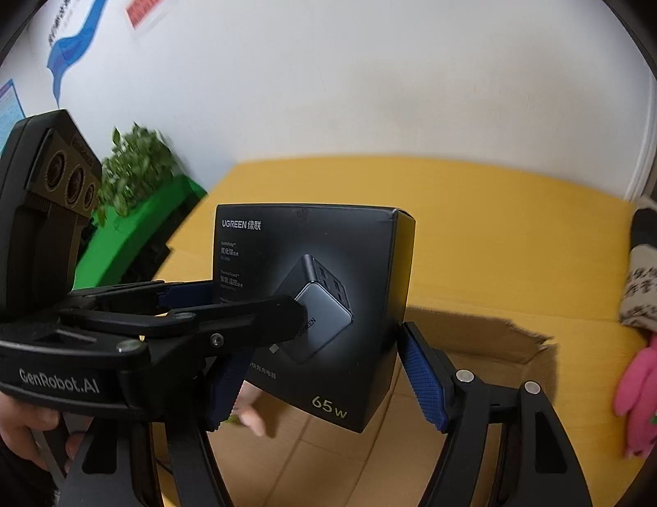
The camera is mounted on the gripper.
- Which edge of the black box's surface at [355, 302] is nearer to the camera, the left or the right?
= Right
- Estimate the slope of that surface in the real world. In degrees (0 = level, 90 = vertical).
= 40°
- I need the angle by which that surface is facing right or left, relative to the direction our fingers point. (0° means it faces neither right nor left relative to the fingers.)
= Left by 27°
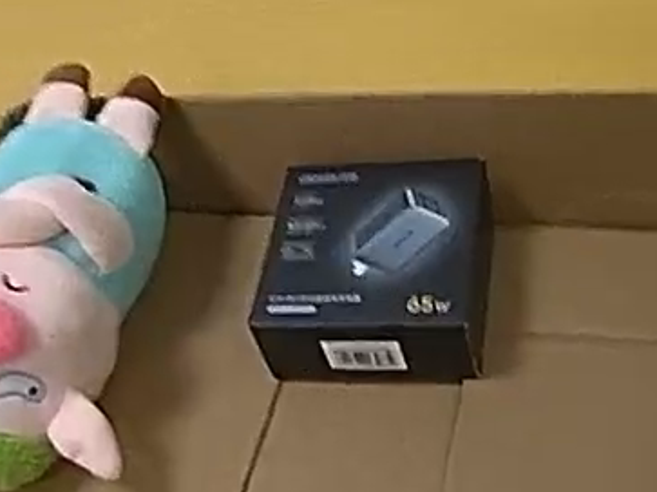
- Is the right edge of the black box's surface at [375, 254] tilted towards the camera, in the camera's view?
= Yep
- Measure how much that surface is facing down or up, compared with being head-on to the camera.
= Up by 38°
